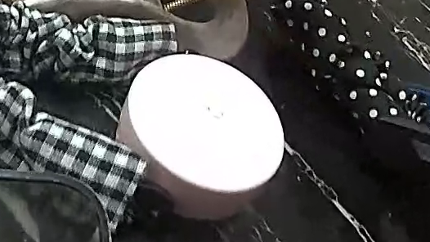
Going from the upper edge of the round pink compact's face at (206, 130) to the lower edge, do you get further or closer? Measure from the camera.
Closer
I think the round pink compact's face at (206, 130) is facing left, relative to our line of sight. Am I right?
No
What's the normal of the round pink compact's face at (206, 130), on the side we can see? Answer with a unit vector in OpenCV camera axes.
(0.38, -0.61, -0.70)
